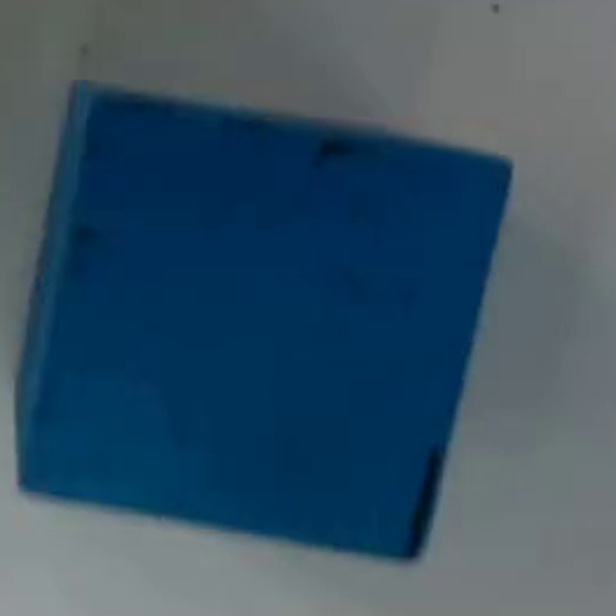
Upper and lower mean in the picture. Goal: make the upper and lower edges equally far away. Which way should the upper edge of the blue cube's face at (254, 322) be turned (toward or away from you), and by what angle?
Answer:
Turn it away from me by 9 degrees.
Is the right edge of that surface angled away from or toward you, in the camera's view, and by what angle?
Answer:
Away from me by 9 degrees.
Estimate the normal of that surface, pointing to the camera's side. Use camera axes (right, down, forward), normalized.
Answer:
x=0.18, y=0.14, z=-0.97
